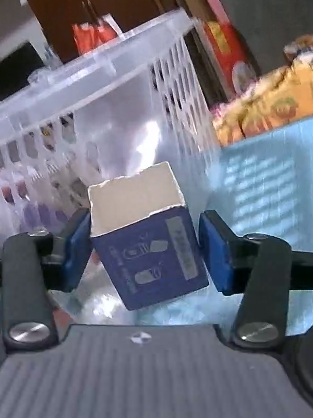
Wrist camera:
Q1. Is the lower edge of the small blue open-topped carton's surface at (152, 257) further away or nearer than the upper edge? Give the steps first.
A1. Normal (right, down, forward): x=0.05, y=0.31, z=-0.95
Result: Further away

